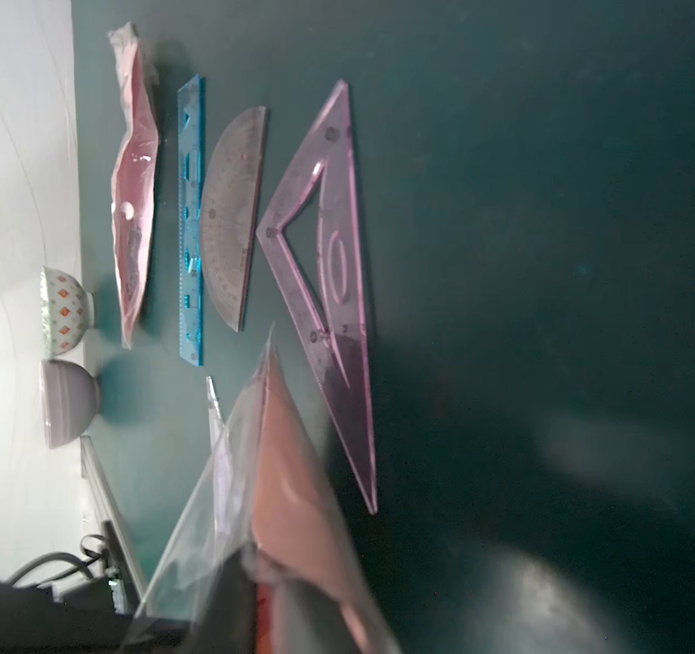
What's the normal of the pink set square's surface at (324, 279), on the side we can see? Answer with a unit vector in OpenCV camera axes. (-0.66, 0.06, -0.75)
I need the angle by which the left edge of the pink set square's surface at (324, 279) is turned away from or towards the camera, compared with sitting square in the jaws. 54° away
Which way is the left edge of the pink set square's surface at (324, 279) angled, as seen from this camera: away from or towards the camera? away
